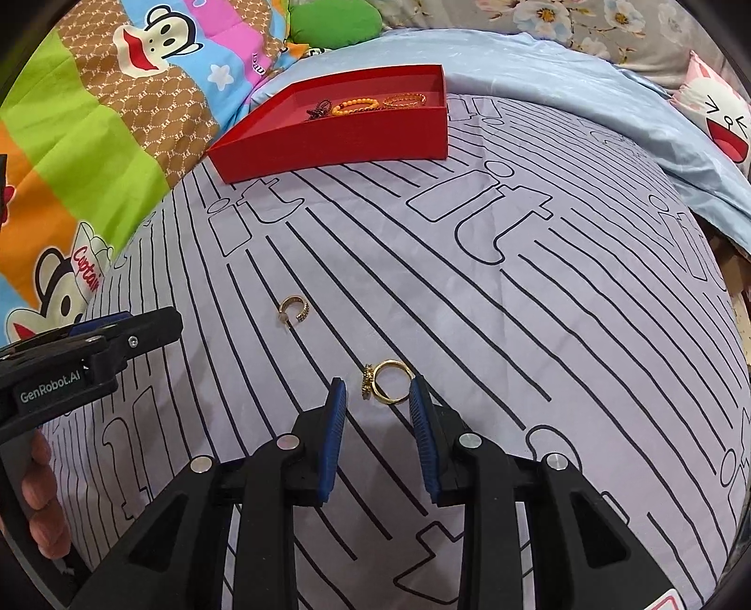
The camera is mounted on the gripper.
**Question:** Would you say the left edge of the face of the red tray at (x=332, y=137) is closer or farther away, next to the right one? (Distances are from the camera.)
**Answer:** Farther away.

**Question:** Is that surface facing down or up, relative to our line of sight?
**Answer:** Down.

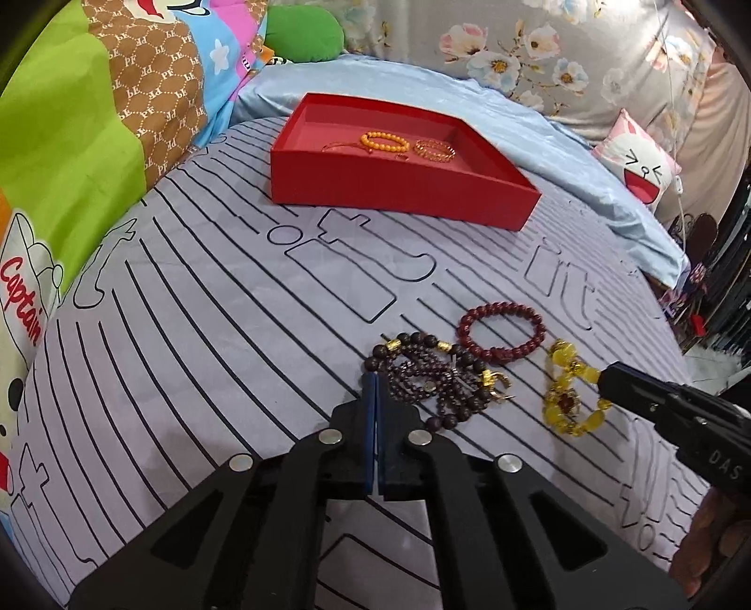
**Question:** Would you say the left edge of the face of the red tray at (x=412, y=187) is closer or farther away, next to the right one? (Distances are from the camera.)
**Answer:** Closer.

